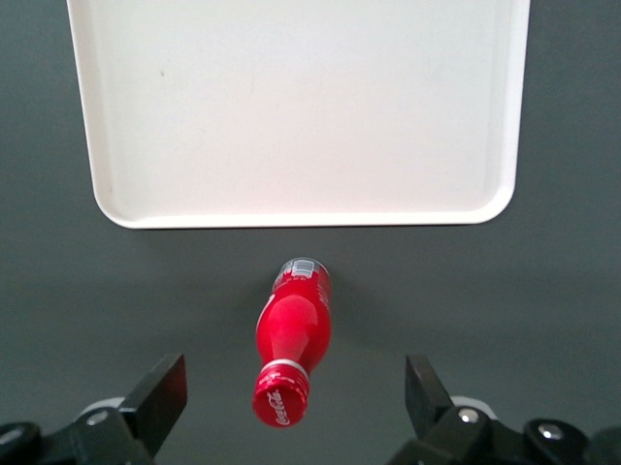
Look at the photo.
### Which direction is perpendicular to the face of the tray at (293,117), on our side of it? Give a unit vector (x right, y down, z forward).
[-0.02, 0.20, -0.98]

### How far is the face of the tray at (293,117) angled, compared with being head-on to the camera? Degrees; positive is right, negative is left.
-4

